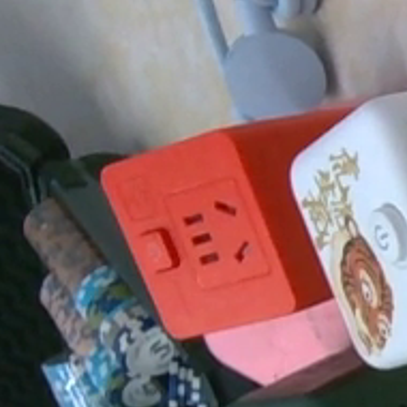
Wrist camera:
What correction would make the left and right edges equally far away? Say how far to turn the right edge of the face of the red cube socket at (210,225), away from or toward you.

Turn it 47° away from me.

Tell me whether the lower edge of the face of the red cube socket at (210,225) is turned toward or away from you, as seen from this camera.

Away.

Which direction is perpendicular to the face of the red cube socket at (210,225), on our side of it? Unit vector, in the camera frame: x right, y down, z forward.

x=-0.71, y=0.21, z=-0.67

